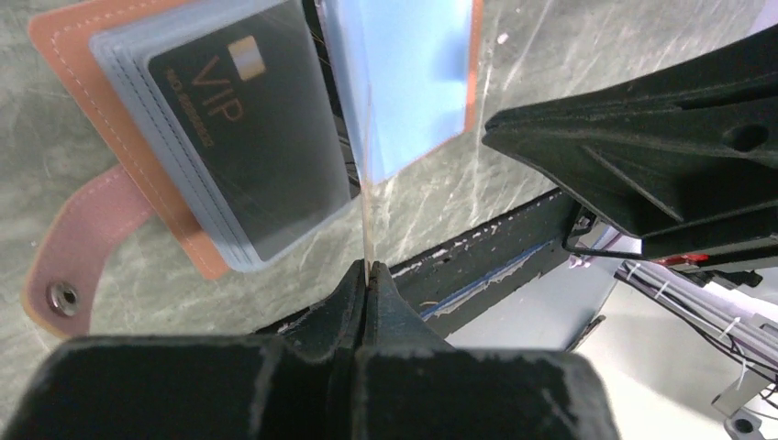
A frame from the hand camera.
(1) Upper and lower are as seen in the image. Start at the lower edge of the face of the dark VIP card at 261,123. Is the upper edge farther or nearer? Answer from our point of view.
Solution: nearer
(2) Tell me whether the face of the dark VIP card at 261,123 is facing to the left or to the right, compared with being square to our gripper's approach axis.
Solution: right
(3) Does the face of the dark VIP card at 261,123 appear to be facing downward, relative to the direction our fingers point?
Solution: no
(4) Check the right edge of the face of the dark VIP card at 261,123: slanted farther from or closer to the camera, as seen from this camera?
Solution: farther
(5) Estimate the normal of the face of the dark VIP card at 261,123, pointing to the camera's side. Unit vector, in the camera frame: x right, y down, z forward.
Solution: (0.65, 0.47, -0.60)
